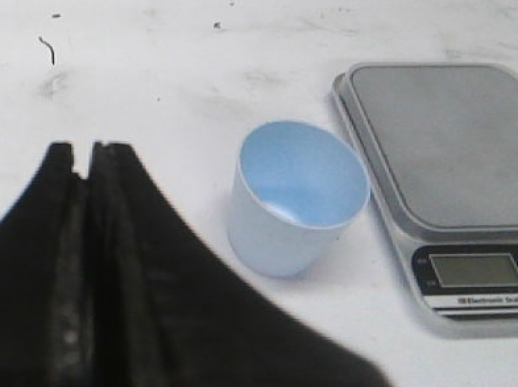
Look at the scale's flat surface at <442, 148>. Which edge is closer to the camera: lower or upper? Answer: lower
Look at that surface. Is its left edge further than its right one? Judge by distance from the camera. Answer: no
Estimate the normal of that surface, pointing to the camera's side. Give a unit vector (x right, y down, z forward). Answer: x=0.22, y=-0.53, z=-0.82
